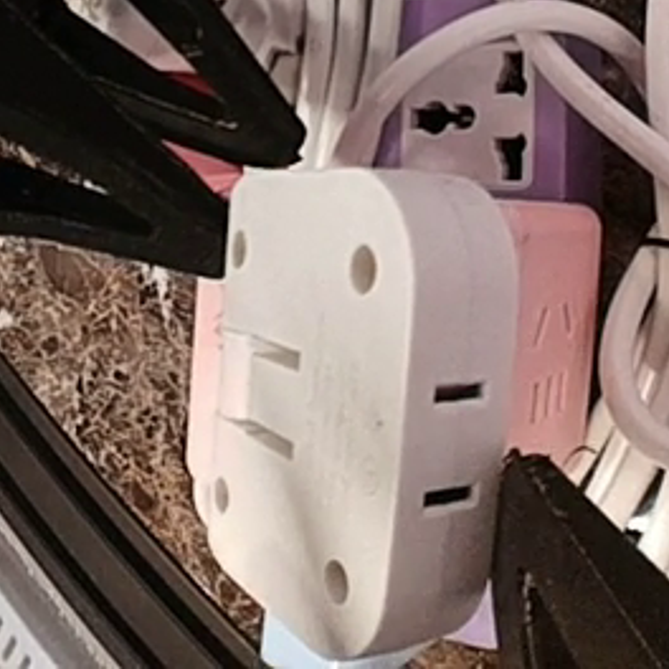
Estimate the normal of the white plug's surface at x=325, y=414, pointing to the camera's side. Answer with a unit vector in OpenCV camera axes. (-0.83, 0.02, -0.56)
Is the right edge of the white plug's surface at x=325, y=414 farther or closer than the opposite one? closer
